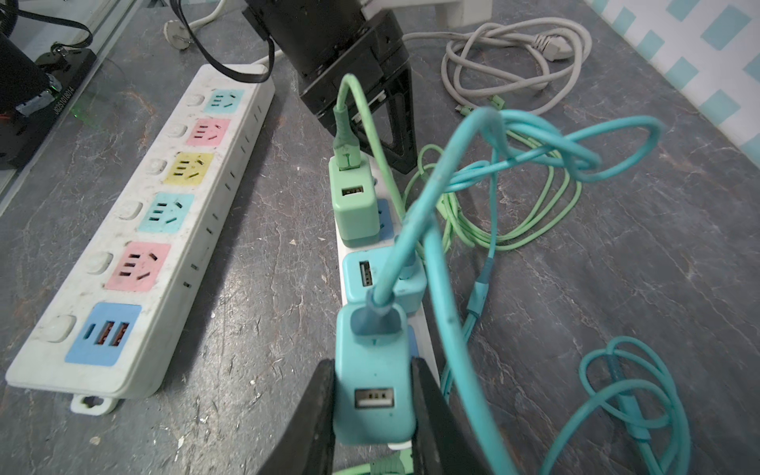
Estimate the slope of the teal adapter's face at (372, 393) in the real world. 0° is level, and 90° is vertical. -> 10 deg
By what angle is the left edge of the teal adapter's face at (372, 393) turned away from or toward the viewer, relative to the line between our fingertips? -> 1 deg away from the viewer
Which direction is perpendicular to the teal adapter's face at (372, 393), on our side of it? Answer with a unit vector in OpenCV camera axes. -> (0.01, -0.31, -0.95)
